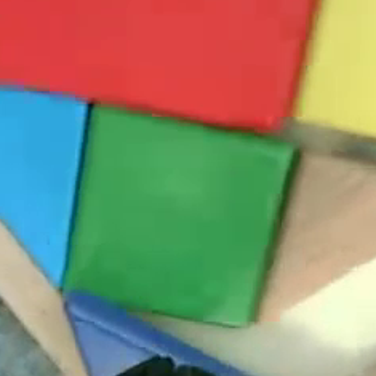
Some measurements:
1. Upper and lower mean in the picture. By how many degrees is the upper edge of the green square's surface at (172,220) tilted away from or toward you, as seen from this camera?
toward me by 16 deg
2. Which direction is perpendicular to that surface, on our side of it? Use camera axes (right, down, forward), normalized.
[-0.01, 0.24, -0.97]
